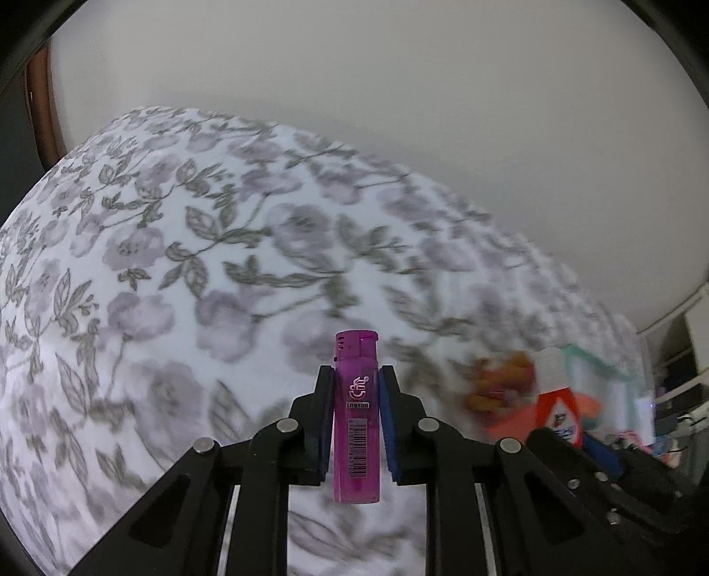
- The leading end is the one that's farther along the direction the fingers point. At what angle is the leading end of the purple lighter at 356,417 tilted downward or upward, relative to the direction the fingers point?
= Up by 49°.
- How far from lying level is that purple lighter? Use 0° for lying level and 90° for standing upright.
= 4°.
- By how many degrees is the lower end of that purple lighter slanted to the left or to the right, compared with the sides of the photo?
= Left by 1°.
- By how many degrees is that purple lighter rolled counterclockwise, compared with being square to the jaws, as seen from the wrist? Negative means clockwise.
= -1
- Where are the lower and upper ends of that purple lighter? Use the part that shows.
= 355,503 and 358,330
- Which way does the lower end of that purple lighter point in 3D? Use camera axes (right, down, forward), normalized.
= [-0.02, 0.88, -0.48]
